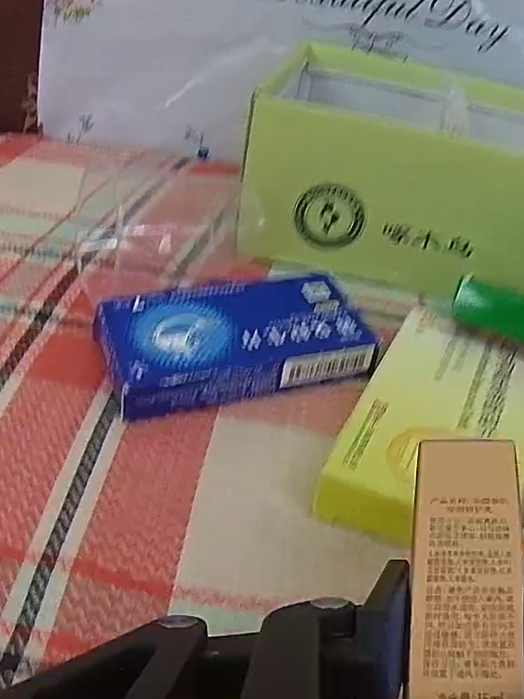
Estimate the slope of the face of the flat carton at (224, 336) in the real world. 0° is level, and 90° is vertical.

2°

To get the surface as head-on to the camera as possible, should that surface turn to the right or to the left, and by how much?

turn it left by 8°

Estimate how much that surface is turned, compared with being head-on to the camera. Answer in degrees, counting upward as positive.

52

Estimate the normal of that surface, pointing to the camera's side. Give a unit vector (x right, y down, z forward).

[0.12, -0.77, -0.62]

